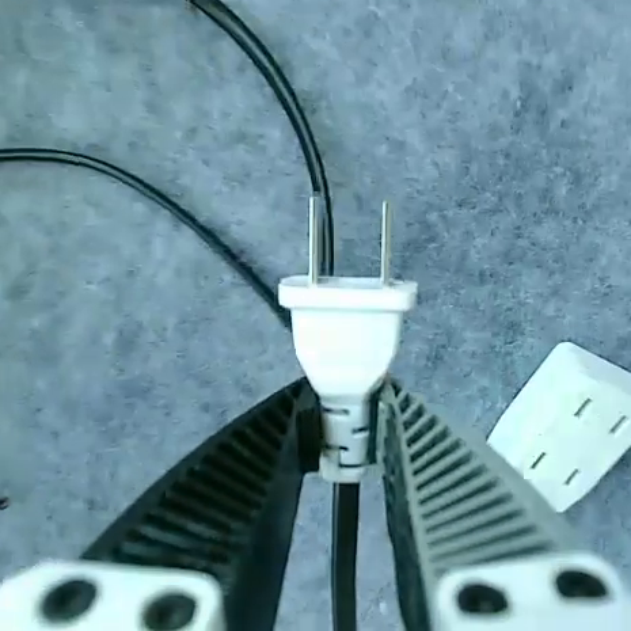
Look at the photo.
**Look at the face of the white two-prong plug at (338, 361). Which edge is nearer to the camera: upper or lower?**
Upper.

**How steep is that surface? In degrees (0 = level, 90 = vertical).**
5°.

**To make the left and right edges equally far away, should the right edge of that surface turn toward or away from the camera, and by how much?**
Turn it 5° away from the camera.

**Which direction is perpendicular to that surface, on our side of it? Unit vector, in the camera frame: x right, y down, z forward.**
x=-0.12, y=0.25, z=-0.96

